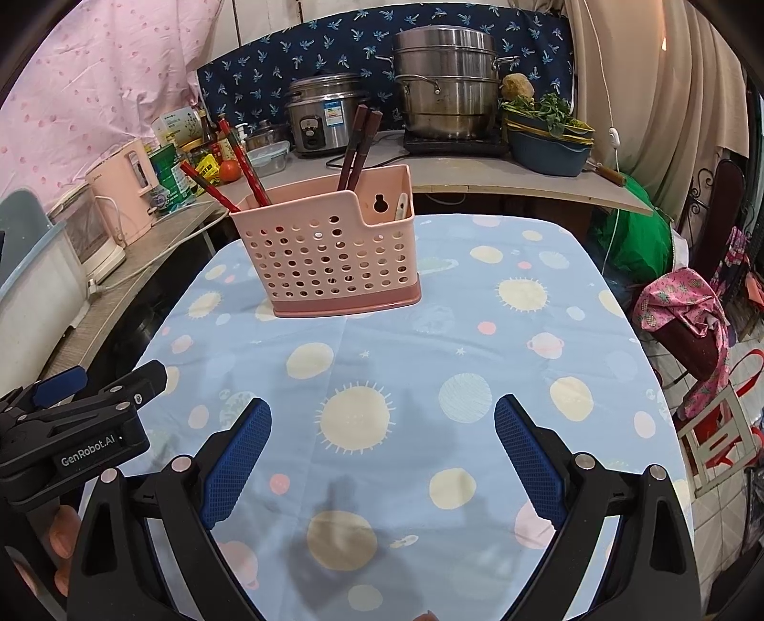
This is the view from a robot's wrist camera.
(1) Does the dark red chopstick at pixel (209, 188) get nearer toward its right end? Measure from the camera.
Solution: no
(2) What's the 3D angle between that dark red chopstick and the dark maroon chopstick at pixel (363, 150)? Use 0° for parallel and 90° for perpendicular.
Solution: 46 degrees
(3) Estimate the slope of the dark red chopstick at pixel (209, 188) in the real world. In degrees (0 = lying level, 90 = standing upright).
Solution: 64 degrees
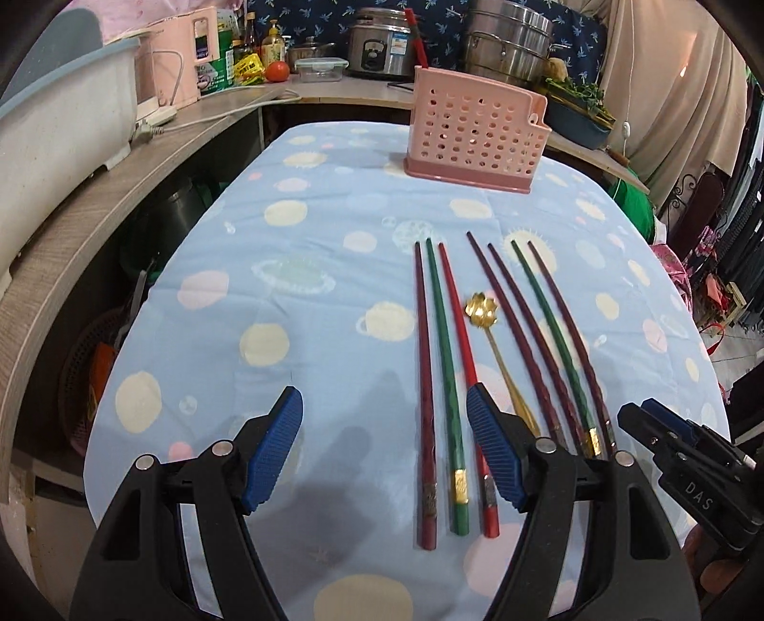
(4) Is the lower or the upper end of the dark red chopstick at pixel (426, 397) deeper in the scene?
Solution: the upper end
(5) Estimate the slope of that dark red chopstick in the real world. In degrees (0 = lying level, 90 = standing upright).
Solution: 0 degrees
